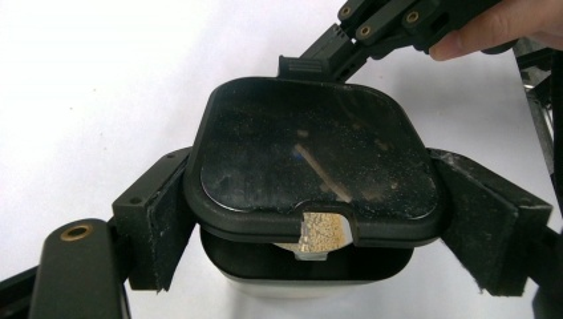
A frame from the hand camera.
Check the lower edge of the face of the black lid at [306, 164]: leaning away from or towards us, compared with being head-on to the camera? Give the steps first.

Normal (right, down, forward): (0.08, -0.61, -0.79)
Result: Towards us

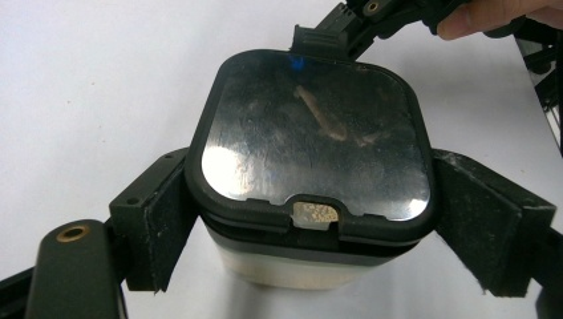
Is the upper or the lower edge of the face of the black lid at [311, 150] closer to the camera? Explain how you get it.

Normal (right, down, forward): (0.07, -0.51, -0.86)
Result: The lower edge

